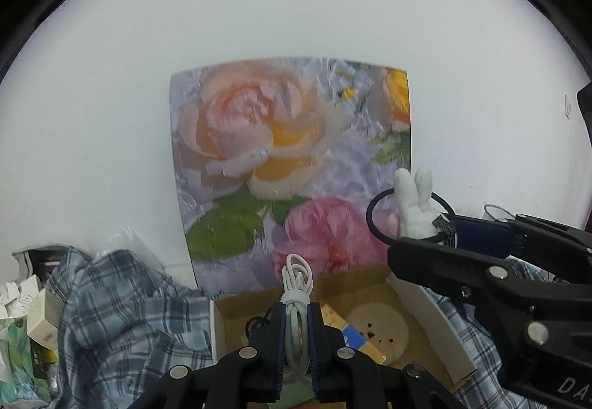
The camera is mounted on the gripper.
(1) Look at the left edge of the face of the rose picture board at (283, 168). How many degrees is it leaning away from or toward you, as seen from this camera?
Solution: 3° toward.
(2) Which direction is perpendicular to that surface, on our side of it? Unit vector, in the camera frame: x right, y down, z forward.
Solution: [0.10, 0.20, -0.97]
